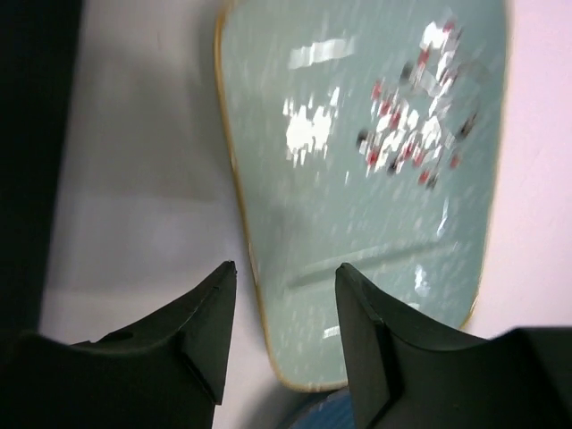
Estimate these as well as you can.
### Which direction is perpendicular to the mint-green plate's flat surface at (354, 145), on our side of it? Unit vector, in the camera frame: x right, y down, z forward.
[0.24, 0.39, -0.89]

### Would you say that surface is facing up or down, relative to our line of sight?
down

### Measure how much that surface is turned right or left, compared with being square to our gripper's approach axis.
right by 15°

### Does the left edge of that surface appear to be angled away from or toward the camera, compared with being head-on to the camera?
toward the camera

